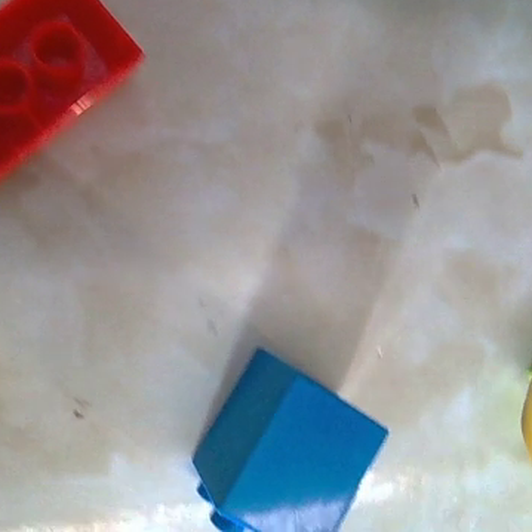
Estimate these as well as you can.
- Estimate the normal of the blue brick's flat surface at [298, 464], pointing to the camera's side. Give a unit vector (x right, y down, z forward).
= (0.31, 0.06, -0.95)
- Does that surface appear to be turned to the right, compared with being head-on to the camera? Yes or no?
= Yes
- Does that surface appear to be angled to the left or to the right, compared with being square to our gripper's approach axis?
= Right
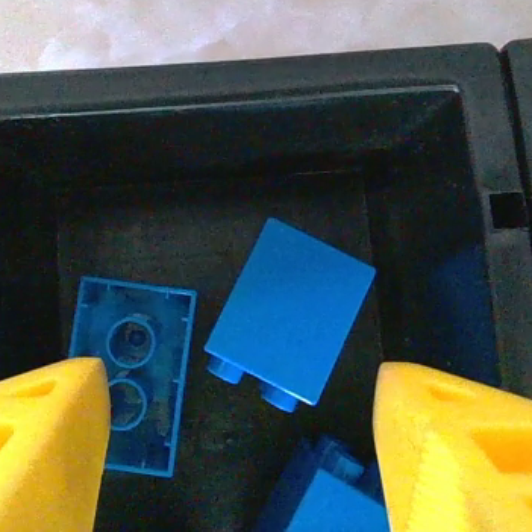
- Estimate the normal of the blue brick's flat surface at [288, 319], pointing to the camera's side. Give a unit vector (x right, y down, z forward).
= (0.09, -0.03, -1.00)
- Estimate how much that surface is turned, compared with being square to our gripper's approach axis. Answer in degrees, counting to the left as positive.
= -3
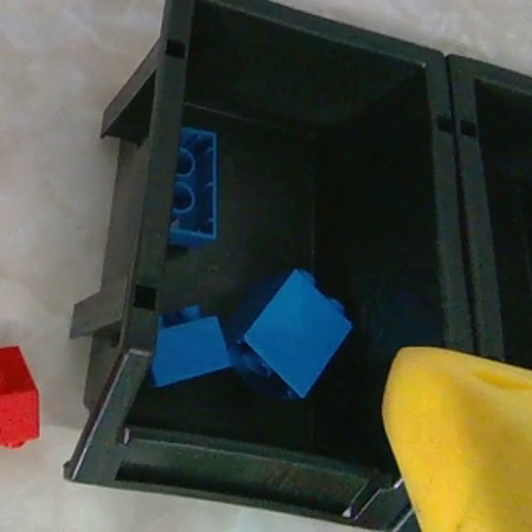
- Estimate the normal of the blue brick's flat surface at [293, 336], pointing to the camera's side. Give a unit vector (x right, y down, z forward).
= (0.48, -0.20, -0.85)
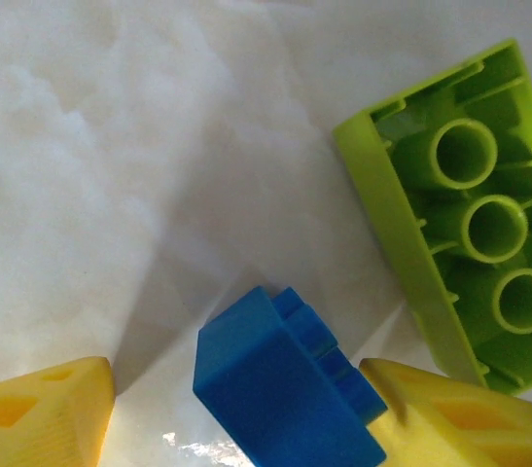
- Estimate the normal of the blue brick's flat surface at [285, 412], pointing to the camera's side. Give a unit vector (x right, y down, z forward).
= (0.11, 0.03, -0.99)
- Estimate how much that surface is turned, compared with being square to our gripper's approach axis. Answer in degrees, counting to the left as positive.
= -2
